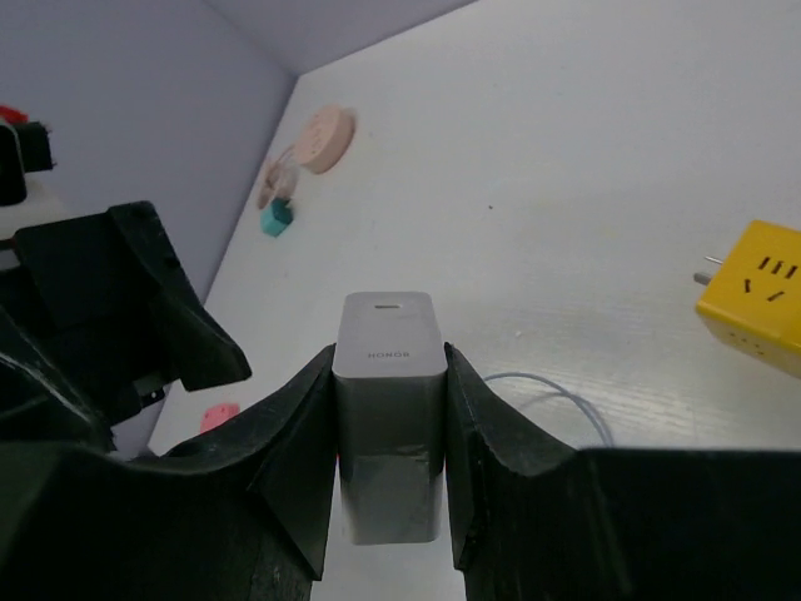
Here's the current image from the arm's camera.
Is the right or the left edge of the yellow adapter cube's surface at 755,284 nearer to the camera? The right edge
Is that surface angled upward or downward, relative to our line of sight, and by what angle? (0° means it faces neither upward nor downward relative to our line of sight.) 24 deg upward
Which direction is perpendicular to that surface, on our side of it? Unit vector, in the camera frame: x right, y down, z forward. x=-0.67, y=-0.37, z=-0.65
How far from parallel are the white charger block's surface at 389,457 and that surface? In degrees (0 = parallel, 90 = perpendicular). 65 deg
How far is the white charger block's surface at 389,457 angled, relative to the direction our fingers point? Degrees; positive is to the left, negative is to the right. -6
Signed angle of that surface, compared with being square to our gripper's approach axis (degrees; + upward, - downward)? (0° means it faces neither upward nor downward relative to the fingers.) 29
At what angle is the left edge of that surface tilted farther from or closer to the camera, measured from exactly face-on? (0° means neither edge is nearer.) 3 deg closer to the camera
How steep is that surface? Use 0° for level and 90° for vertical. 63 deg
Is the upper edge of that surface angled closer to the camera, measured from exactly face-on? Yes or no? Yes
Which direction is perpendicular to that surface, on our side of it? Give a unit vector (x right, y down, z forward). x=0.06, y=0.37, z=-0.93
